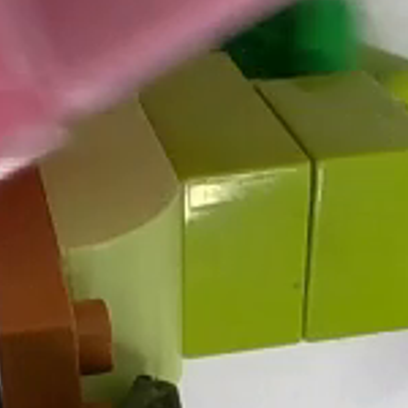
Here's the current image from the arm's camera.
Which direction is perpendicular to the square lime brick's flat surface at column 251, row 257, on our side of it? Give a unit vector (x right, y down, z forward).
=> (0.28, 0.41, -0.87)
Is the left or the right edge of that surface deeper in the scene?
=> right
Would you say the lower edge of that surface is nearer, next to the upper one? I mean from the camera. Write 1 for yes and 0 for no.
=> 0
